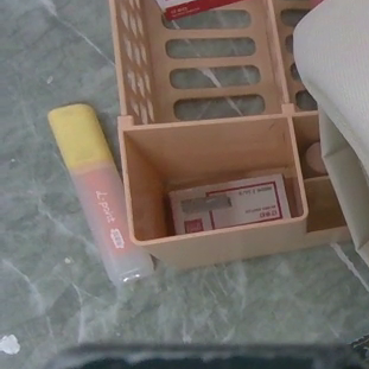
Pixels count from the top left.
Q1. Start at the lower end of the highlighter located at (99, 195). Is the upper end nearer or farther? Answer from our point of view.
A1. Farther.

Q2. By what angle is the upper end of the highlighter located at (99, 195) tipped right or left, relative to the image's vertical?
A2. Left by 18°.

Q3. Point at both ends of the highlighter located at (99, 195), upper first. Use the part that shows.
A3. (69, 105) and (127, 281)

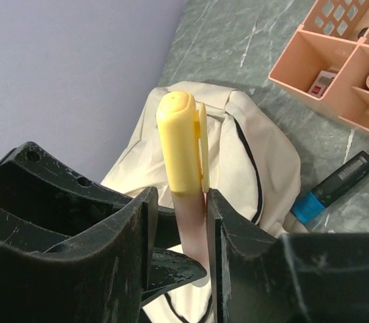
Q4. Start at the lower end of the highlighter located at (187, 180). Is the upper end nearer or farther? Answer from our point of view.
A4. Nearer.

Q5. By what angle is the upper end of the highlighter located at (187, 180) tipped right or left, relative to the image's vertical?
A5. Left by 7°.

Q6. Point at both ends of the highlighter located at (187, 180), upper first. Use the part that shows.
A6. (176, 91) and (198, 272)

